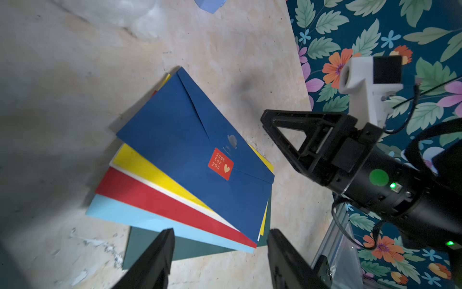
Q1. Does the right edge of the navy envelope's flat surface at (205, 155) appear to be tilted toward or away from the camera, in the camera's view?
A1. away

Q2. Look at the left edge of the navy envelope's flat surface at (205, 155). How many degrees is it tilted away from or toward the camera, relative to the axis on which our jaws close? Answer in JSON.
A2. {"direction": "toward", "degrees": 40}

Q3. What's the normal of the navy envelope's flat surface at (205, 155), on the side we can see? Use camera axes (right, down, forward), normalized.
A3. x=0.67, y=-0.13, z=-0.73

